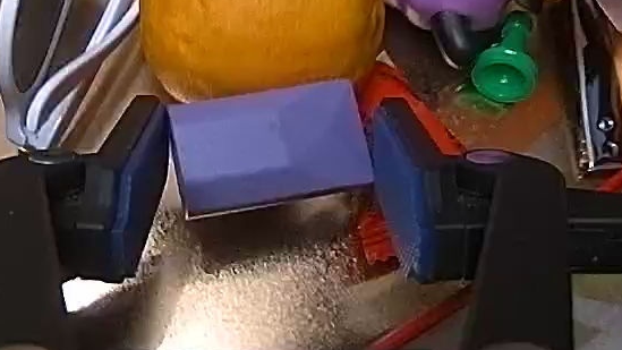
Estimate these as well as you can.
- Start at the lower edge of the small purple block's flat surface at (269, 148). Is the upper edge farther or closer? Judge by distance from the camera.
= farther
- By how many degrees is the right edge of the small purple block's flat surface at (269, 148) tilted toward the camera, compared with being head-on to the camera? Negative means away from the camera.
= -4
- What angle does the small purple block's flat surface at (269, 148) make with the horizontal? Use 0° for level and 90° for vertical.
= 9°
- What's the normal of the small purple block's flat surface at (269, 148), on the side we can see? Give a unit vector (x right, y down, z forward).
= [0.11, -0.14, -0.98]
